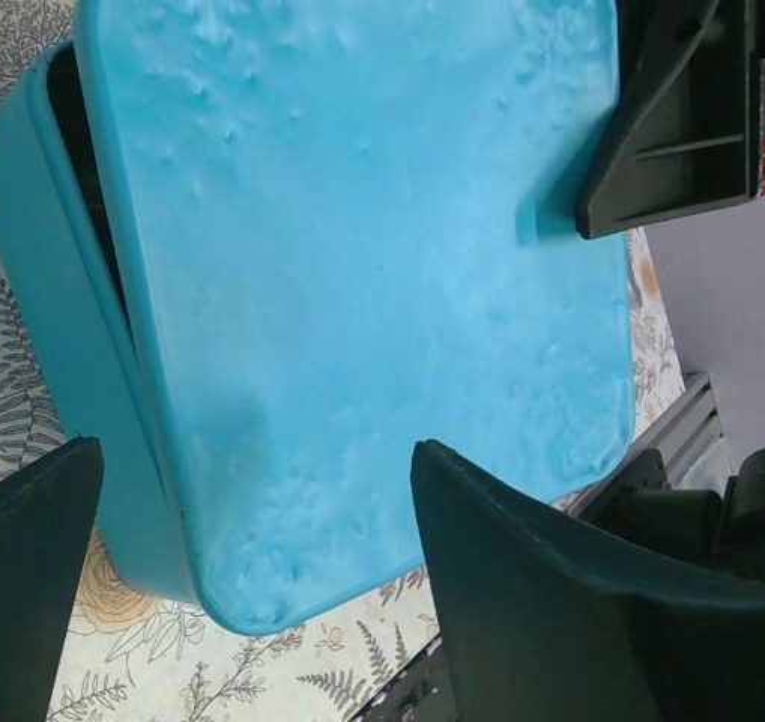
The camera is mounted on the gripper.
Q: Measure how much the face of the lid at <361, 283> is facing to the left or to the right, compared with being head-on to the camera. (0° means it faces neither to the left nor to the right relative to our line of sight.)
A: 36 deg right.
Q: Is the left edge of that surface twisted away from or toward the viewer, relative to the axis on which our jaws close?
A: Toward.
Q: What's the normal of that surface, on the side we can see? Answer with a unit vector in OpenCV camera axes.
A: (0.61, 0.09, -0.79)
